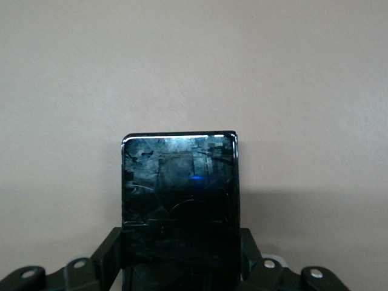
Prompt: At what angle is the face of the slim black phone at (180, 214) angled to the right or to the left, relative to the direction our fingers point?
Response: 0 degrees

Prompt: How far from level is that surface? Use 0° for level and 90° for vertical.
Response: 2 degrees

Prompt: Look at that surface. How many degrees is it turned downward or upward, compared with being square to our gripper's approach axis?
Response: 10 degrees up

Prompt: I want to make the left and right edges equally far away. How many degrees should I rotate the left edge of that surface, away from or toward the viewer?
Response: turn it 4 degrees toward the viewer

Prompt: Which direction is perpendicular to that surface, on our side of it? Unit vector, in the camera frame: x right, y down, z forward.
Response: (-0.02, -0.09, -1.00)

